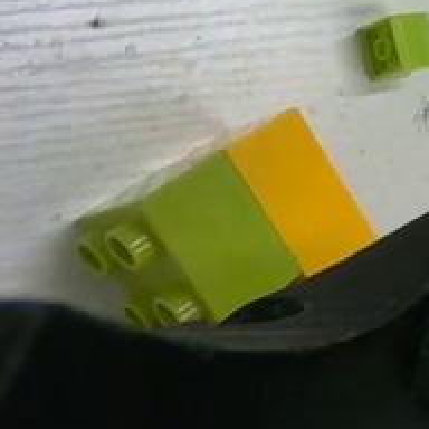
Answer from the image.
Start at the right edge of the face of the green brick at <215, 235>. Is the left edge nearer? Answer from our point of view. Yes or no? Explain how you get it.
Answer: Normal (right, down, forward): (0.41, -0.08, -0.91)
Result: yes
